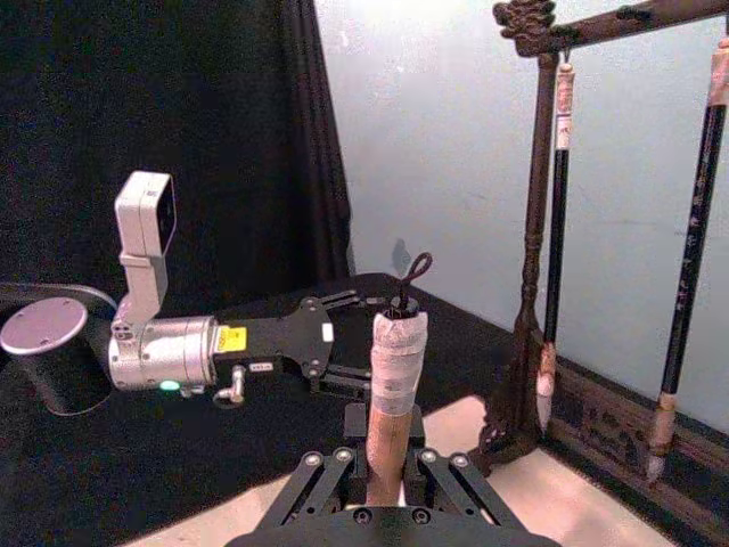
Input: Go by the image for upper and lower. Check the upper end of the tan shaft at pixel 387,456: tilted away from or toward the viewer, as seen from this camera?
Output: Toward
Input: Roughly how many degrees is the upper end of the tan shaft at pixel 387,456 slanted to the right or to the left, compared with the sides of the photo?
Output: Right by 5°
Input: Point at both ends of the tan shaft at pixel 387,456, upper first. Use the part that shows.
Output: 390,408 and 382,507
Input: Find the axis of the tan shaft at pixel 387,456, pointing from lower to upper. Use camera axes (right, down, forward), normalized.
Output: (0.03, -0.89, -0.45)
